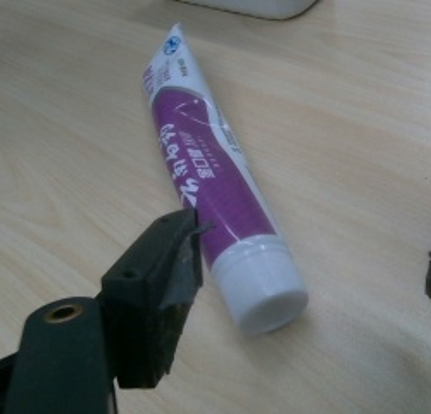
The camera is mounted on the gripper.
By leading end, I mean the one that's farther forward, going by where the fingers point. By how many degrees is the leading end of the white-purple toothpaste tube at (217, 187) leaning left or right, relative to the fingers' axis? 26 degrees left
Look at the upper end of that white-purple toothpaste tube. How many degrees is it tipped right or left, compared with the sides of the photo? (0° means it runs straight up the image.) 24 degrees left
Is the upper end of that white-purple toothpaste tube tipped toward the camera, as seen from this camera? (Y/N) N
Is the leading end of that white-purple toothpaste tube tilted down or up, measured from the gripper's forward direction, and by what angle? 30 degrees up
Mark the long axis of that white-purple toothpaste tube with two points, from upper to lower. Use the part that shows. (150, 34) and (278, 326)
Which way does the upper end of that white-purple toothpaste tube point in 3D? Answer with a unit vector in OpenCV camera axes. [-0.28, -0.69, 0.67]
